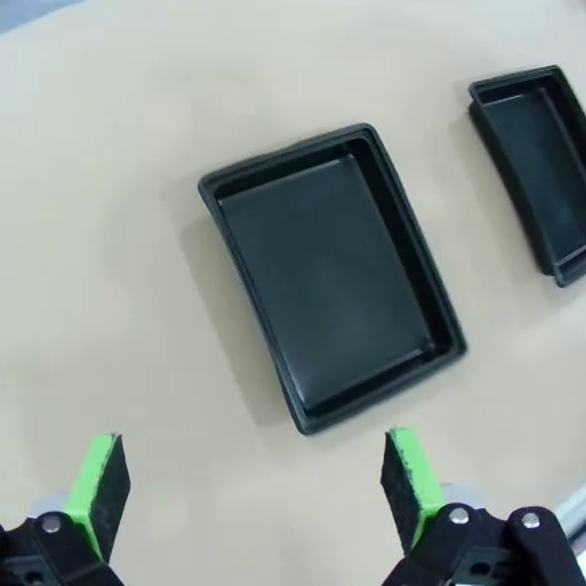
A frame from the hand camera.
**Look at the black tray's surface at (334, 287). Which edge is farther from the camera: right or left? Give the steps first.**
Normal (right, down, forward): [0.21, -0.09, -0.97]
Result: right

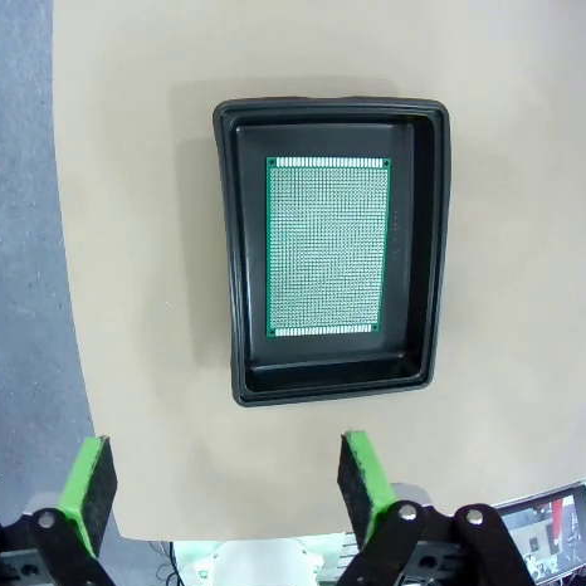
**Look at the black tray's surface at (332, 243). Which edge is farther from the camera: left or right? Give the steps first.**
Normal (right, down, forward): [0.15, 0.35, -0.93]
Result: right

